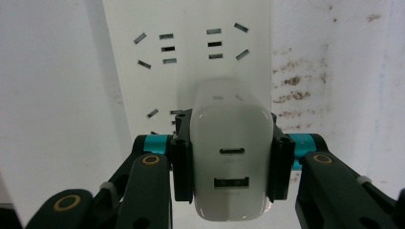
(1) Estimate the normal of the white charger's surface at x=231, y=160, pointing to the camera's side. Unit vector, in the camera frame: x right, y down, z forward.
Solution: x=0.00, y=0.28, z=-0.96
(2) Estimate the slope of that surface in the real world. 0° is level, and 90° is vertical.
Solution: 2 degrees
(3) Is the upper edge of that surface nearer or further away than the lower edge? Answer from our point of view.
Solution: nearer
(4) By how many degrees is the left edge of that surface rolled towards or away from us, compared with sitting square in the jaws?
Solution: 0 degrees
